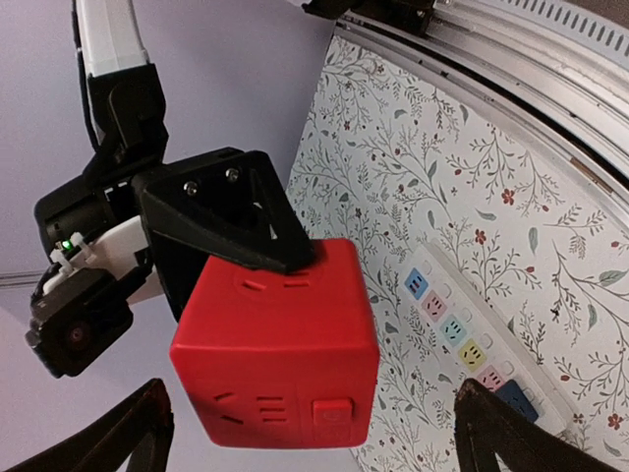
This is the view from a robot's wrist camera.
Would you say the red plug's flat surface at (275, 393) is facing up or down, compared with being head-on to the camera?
Down.

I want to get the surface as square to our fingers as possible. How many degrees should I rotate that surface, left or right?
Turn it left by 2 degrees.

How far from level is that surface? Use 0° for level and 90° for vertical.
63 degrees.

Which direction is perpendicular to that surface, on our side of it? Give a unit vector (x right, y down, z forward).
x=0.04, y=0.41, z=-0.91

